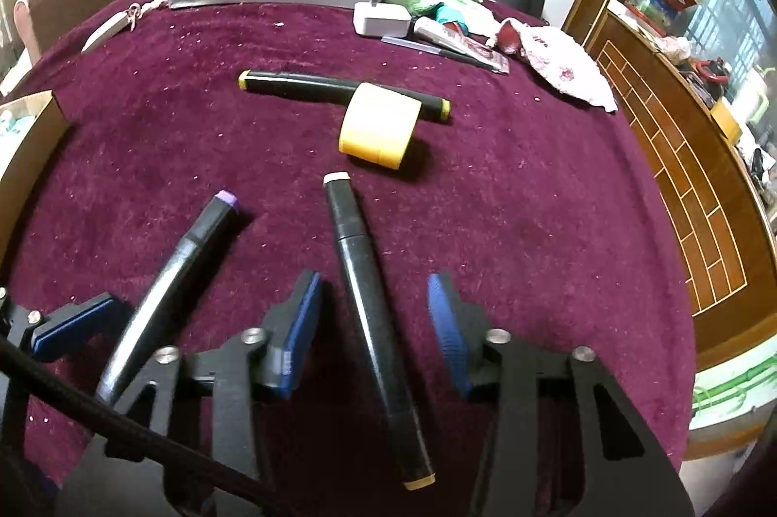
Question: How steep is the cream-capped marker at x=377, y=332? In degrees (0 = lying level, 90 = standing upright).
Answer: 1°.

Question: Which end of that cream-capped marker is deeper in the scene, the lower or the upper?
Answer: Upper.

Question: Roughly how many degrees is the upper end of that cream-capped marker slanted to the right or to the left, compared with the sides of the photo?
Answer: Left by 15°.

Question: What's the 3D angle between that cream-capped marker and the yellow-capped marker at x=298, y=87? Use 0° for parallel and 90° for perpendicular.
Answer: 69°.

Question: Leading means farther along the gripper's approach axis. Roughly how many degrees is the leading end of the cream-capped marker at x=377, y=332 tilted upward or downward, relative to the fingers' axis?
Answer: Up by 44°.

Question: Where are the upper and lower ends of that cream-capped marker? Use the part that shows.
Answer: x=337, y=172 and x=421, y=487

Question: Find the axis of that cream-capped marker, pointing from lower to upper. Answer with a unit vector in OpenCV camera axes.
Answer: [-0.26, -0.90, 0.33]

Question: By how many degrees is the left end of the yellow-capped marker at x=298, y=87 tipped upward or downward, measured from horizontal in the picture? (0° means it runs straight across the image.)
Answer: Up by 7°.

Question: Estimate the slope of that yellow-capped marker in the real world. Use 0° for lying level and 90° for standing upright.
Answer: 1°.

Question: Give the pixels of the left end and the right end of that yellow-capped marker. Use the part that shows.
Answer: x=237, y=81 and x=359, y=96

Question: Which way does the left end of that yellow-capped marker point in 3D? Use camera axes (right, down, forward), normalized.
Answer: [-0.98, -0.16, -0.14]

